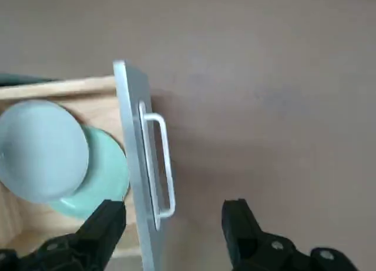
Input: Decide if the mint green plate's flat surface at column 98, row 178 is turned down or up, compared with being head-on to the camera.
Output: Down
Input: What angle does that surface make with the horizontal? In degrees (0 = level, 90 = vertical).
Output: 1°
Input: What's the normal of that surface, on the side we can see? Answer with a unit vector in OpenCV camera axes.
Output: (-0.03, 0.18, -0.98)
